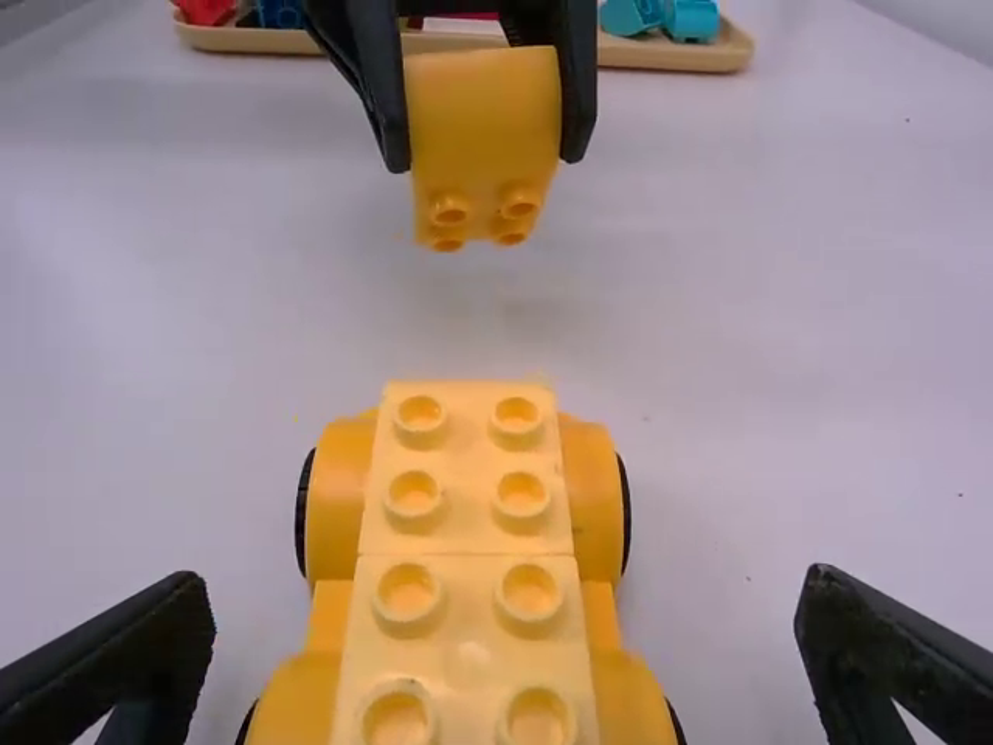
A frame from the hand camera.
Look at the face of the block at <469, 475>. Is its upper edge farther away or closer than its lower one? farther away
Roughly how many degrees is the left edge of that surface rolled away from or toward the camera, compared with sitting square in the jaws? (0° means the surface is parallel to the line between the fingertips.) 4 deg toward the camera
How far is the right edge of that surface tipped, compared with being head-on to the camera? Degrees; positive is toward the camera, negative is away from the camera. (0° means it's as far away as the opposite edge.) -2
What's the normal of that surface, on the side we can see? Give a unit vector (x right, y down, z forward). (0.05, -0.74, -0.67)
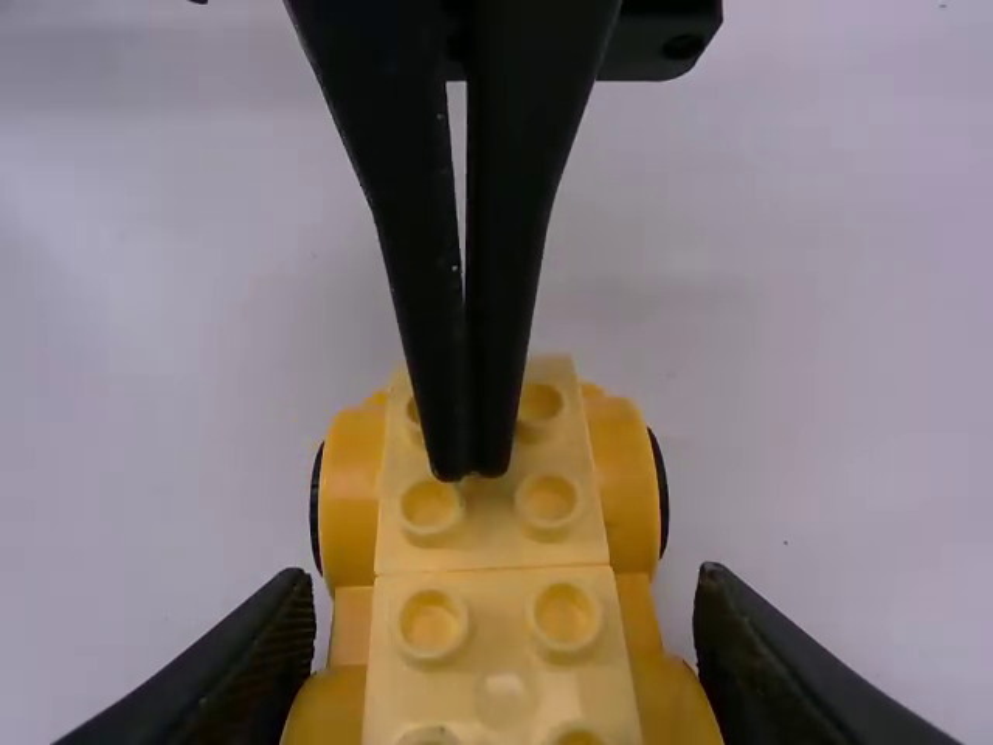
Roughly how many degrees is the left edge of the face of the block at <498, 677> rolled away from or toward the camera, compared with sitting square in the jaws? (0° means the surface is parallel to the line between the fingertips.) 0 deg
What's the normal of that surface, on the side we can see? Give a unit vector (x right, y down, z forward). (-0.02, -0.58, -0.82)
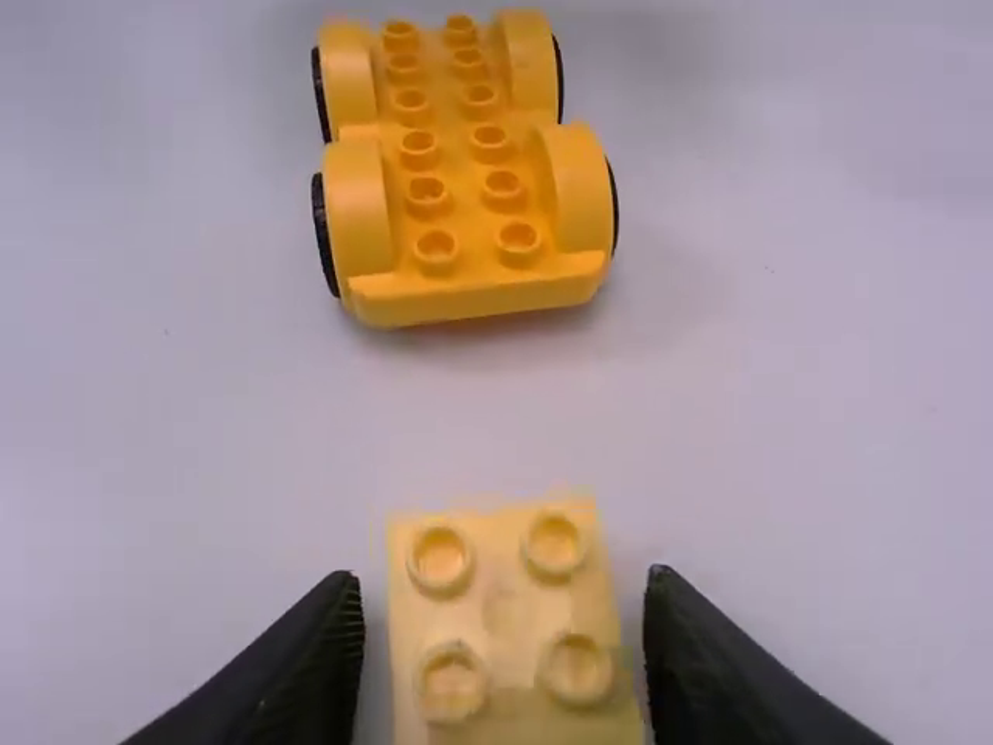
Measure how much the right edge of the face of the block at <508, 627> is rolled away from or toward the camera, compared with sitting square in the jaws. 3 deg away from the camera
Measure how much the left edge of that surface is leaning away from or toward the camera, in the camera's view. 3 deg toward the camera
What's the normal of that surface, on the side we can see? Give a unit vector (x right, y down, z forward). (0.03, -0.47, -0.88)
